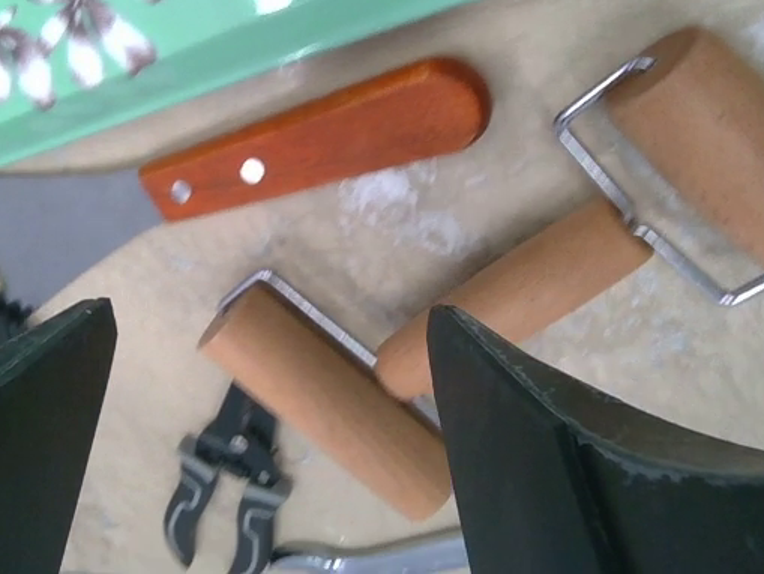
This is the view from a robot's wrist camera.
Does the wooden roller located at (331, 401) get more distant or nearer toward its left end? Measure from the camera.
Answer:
nearer
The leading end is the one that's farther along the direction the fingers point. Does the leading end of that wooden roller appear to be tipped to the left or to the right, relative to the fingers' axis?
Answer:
left
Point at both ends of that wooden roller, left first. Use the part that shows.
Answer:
(227, 306) and (444, 503)
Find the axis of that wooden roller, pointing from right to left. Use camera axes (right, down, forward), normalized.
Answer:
[-0.68, -0.66, -0.32]
